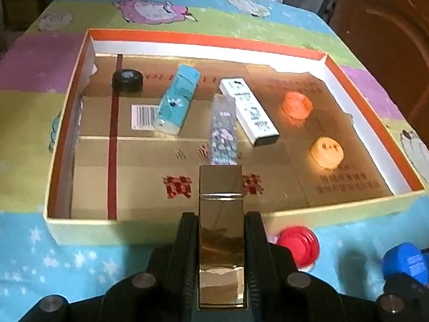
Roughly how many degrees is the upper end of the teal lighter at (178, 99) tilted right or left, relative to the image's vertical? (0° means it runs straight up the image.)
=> Right by 21 degrees.
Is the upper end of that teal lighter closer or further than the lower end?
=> Further.
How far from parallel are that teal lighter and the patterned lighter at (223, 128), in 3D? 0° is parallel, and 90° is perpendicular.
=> 7 degrees.
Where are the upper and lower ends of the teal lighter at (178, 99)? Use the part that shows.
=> (191, 66) and (165, 132)
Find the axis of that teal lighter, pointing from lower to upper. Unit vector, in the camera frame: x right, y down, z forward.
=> x=0.16, y=-0.77, z=0.62
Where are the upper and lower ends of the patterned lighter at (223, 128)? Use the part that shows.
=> (224, 91) and (221, 165)
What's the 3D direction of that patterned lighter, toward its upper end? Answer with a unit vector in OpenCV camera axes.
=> x=0.04, y=-0.78, z=0.63
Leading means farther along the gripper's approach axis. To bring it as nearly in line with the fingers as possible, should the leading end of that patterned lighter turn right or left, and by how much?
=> Turn it left by 2 degrees.
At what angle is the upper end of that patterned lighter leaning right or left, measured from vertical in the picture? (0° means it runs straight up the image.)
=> Right by 2 degrees.
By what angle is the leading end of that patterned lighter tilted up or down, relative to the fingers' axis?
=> Up by 32 degrees.
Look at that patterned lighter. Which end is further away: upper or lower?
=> Upper.
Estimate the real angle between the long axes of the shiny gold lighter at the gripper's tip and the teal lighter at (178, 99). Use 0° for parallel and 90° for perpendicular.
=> 19 degrees.
